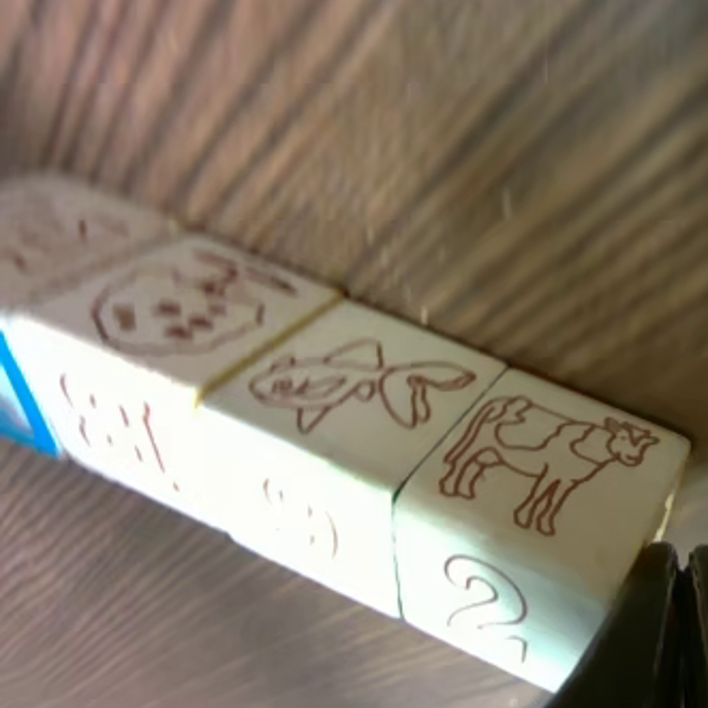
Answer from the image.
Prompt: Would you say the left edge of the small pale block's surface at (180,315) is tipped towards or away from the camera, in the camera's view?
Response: away from the camera

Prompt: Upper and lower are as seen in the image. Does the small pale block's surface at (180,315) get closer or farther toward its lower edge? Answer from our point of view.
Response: closer

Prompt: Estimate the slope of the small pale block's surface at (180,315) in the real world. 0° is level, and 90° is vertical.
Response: 83°

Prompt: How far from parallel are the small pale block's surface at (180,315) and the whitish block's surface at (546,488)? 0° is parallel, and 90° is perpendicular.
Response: 0°

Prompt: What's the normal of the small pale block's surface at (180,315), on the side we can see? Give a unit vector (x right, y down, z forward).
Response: [-0.12, -0.70, -0.70]

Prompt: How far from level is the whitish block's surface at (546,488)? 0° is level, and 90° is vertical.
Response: 83°

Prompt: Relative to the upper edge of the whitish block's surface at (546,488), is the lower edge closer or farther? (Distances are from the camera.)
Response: closer

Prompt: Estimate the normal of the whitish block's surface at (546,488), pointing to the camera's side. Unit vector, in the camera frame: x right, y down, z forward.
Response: [-0.12, -0.70, -0.70]

